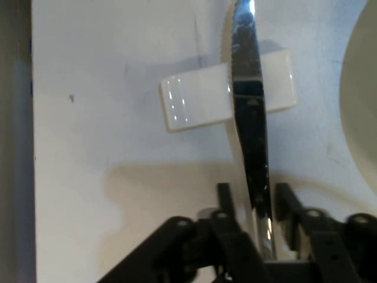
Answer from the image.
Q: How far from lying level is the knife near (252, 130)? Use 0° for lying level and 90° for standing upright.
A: 1 degree.
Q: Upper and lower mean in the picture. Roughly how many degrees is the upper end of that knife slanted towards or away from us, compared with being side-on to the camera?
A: Towards by 2 degrees.
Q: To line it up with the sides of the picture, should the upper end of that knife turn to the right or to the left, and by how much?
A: Turn it right by 6 degrees.
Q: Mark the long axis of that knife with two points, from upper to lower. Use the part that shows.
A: (238, 0) and (267, 259)
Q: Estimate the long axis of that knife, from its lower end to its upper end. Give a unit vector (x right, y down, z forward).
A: x=-0.12, y=-0.99, z=-0.04
